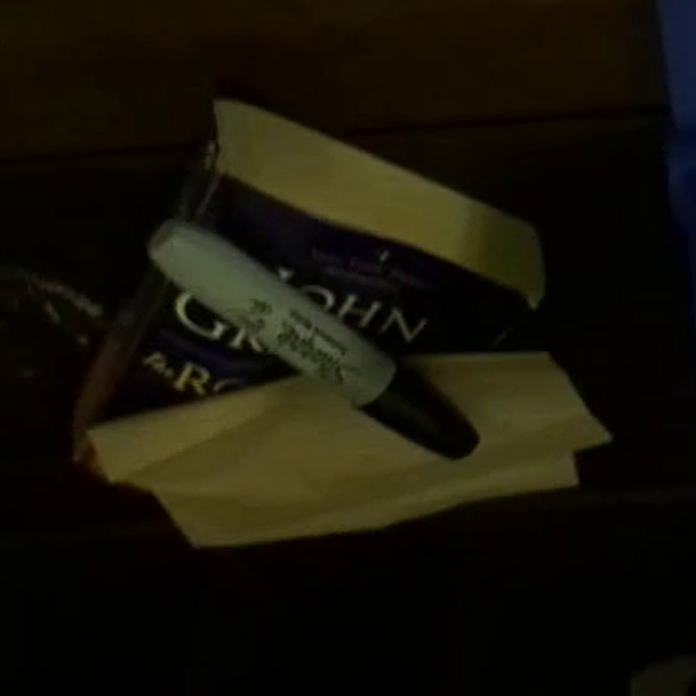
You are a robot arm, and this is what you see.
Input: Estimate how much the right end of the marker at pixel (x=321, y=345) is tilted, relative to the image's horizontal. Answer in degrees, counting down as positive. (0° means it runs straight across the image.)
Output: 34
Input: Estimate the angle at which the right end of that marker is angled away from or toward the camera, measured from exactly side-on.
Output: 31° away
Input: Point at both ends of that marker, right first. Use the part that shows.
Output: (x=473, y=448) and (x=156, y=231)
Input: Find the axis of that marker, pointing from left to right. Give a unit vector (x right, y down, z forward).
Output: x=0.70, y=0.50, z=0.52
